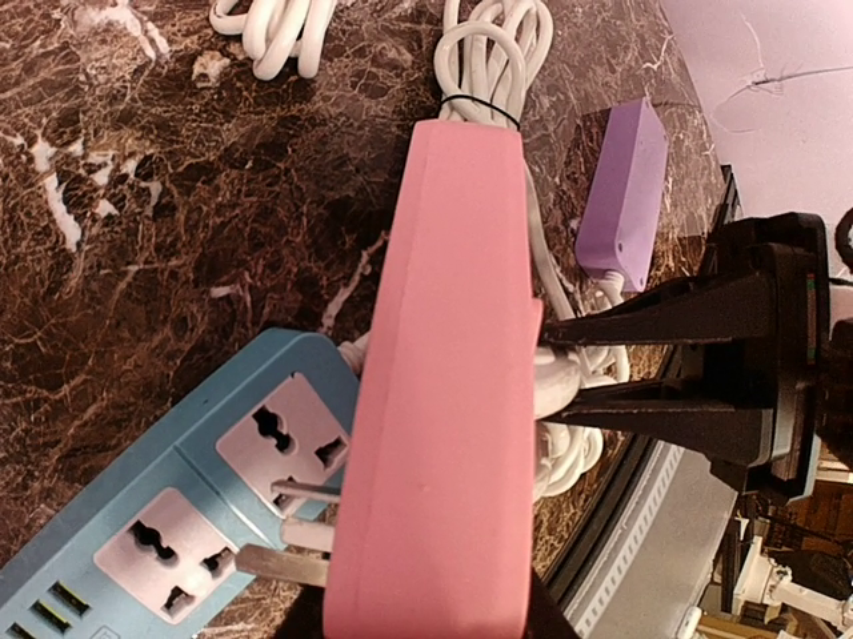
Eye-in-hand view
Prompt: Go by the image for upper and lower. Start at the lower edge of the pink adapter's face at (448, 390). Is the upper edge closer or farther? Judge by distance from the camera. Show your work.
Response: Normal (right, down, forward): x=0.01, y=-0.55, z=-0.83
Result: farther

